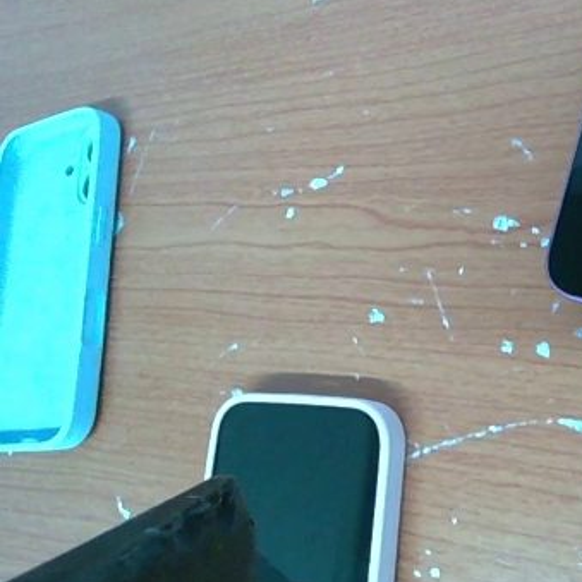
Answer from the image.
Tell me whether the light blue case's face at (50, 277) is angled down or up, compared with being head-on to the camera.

Up.

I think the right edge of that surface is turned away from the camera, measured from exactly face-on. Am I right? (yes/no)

No.

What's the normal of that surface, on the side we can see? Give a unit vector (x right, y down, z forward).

x=-0.70, y=-0.15, z=-0.70

